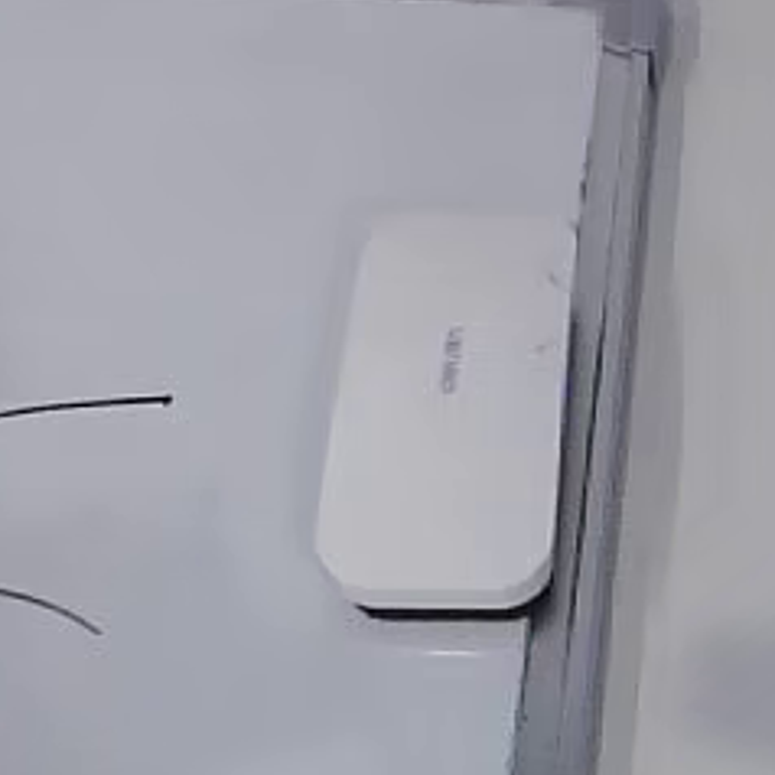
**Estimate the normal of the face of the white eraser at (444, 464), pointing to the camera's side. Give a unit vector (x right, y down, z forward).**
x=-0.17, y=-0.59, z=-0.79

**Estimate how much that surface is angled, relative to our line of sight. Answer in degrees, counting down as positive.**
-34

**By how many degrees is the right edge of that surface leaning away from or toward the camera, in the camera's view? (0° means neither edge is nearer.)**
Toward the camera by 10 deg

